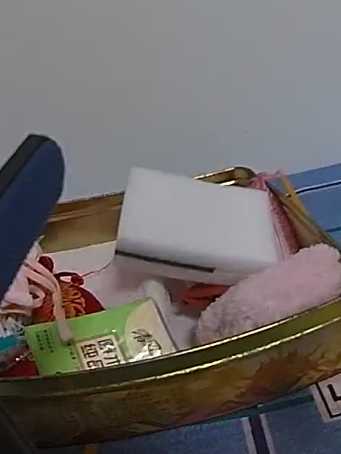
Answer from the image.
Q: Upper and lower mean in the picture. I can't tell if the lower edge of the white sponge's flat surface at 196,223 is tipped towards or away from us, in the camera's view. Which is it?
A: Towards.
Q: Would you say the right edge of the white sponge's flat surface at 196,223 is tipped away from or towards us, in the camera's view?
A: Away.
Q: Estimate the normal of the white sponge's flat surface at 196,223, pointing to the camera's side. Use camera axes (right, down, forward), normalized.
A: x=0.29, y=-0.59, z=-0.76
